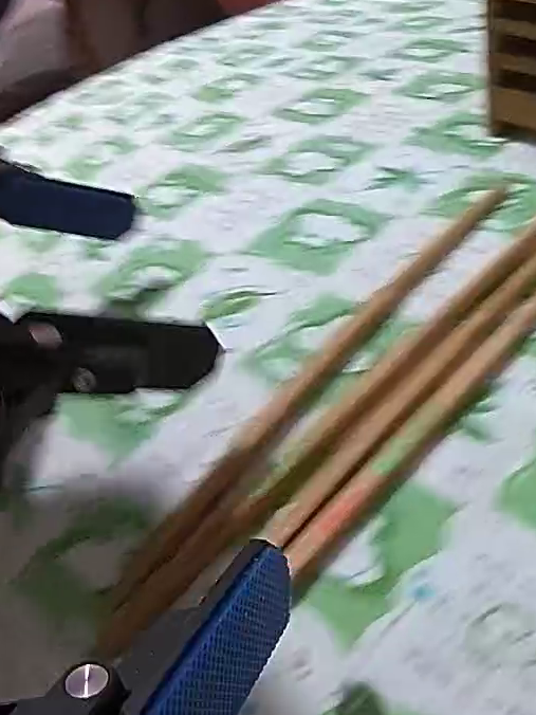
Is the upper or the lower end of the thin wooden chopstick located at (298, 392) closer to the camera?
the lower end

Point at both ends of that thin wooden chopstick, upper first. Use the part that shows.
(504, 188) and (112, 608)

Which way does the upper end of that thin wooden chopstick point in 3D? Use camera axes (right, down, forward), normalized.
(0.66, -0.63, 0.41)

